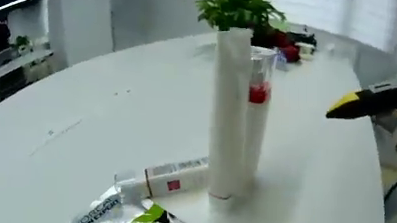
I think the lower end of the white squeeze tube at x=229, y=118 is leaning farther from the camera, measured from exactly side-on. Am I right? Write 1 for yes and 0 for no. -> 1
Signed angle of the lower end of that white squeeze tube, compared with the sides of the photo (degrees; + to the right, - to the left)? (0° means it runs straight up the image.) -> -4
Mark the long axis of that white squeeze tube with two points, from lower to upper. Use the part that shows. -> x=222, y=209 and x=234, y=28
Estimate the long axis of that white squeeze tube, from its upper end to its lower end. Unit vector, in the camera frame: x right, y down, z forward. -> [0.02, 0.89, 0.46]
